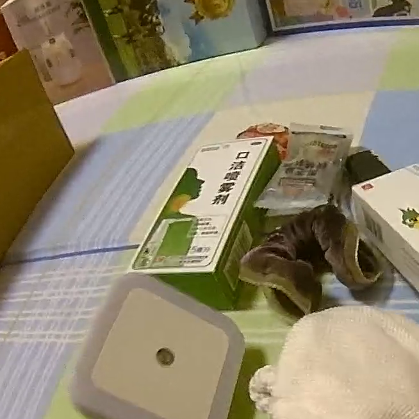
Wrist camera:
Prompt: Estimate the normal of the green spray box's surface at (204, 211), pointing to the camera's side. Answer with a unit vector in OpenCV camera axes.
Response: x=-0.35, y=-0.74, z=-0.57

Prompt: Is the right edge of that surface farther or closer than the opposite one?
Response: closer

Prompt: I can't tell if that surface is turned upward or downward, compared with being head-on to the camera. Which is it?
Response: upward

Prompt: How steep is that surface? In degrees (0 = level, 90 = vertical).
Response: 2°

